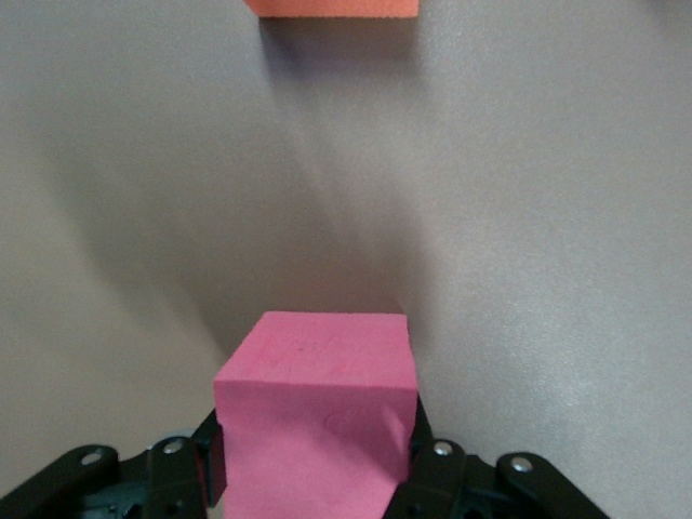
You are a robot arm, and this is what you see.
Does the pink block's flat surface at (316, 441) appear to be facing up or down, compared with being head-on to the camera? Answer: down
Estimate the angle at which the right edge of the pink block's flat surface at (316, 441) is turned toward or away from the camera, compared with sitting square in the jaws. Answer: toward by 5°
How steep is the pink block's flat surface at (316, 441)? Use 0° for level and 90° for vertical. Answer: 2°
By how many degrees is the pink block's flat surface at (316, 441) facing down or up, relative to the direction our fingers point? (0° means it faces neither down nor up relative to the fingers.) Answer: down by 6°
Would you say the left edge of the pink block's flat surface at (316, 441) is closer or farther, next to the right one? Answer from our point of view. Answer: farther
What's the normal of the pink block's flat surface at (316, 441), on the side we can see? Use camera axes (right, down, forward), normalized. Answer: x=-0.10, y=0.18, z=-0.98
